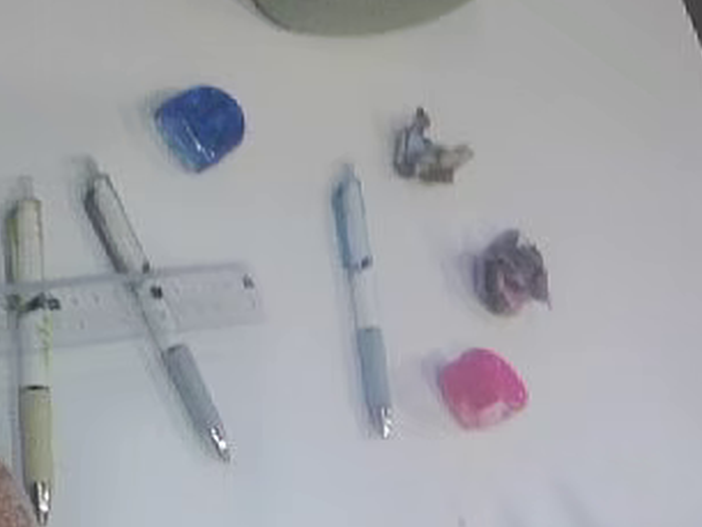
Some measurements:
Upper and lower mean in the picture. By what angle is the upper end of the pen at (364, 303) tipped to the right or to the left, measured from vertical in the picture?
9 degrees to the left
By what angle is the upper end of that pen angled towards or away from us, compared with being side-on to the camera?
17 degrees away from us
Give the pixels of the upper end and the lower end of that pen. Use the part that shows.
(343, 167) and (385, 438)
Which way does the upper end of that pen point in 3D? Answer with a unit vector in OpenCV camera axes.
x=-0.15, y=-0.93, z=0.33
